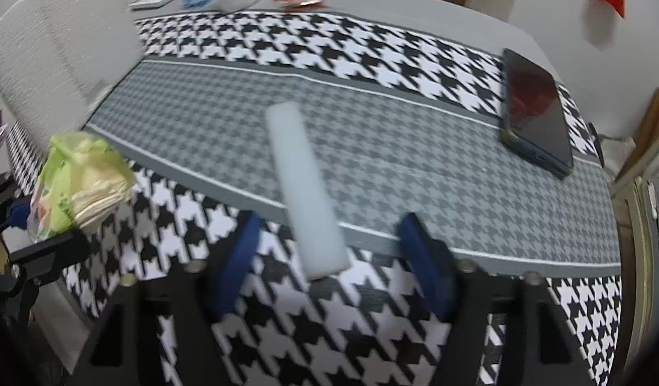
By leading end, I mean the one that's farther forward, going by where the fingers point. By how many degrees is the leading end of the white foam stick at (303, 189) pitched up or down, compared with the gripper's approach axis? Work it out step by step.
Ends: upper (281, 103); lower (328, 275)
Axis, lower to upper (right, down, forward): x=-0.28, y=-0.87, z=0.41
Fingers: x=0.00, y=-0.41, z=0.91
Result: Up by 40°.

